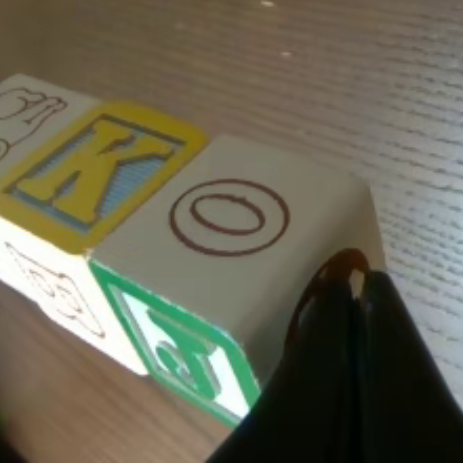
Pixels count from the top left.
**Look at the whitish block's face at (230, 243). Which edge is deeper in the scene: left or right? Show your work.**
Normal (right, down, forward): x=-0.25, y=-0.64, z=-0.72
Result: the left edge

